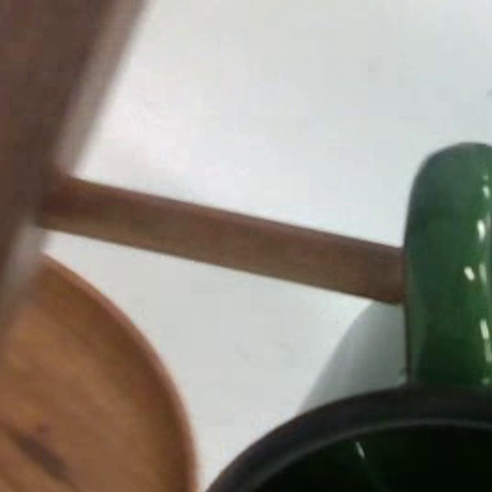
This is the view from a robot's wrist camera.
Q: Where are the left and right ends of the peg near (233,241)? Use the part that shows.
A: (43,200) and (406,278)
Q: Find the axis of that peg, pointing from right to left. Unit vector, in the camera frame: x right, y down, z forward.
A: x=-0.90, y=-0.19, z=0.38
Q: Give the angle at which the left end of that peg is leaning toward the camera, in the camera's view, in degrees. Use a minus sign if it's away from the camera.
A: -24
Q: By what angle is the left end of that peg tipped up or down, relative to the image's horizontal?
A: 12° up
